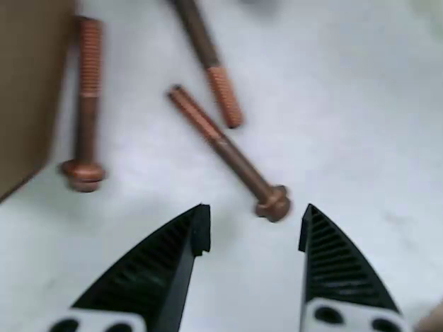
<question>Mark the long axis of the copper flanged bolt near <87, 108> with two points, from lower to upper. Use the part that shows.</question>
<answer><82, 192> and <92, 19></answer>
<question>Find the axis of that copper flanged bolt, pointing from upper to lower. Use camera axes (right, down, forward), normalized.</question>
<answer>[-0.22, 0.90, 0.38]</answer>
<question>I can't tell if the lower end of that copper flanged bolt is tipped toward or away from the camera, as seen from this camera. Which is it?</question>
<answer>Away</answer>
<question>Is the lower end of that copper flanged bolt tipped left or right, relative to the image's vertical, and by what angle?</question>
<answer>3 degrees left</answer>
